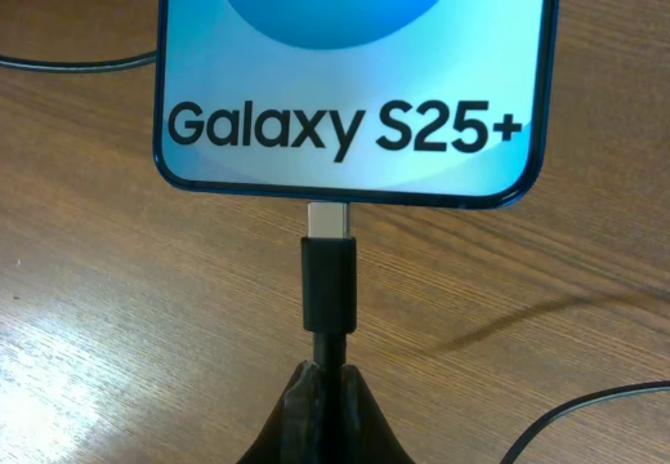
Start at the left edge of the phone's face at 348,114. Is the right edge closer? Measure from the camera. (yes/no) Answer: yes
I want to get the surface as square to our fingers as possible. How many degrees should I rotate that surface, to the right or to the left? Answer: turn it right by 14 degrees
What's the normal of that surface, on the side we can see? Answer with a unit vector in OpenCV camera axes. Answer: (-0.23, 0.03, -0.97)
